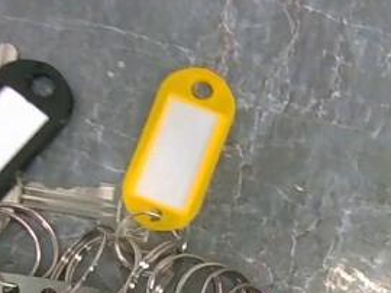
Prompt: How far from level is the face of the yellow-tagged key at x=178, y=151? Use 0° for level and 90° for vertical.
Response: 1 degree

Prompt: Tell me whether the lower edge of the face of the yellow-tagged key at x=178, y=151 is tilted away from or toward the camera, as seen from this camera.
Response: Toward the camera

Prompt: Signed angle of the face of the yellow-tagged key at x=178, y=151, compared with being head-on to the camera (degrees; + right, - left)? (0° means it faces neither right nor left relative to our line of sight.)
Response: -5

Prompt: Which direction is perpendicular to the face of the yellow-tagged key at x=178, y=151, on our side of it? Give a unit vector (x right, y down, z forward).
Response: (-0.05, -0.33, -0.94)

